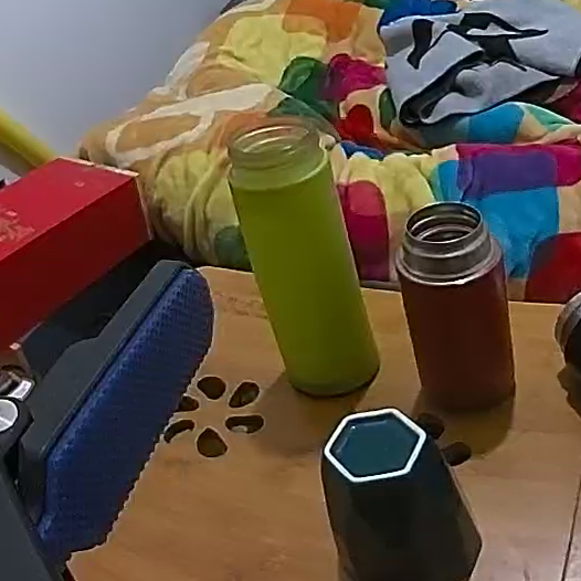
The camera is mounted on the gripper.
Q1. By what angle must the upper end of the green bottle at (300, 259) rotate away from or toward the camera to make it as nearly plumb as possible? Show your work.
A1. Ends: upper (266, 122); lower (341, 394)
Axis, lower to upper (right, down, forward): x=-0.23, y=-0.80, z=-0.55
Up: x=-0.22, y=-0.79, z=-0.57
Result: Turn it 1 deg toward the camera.

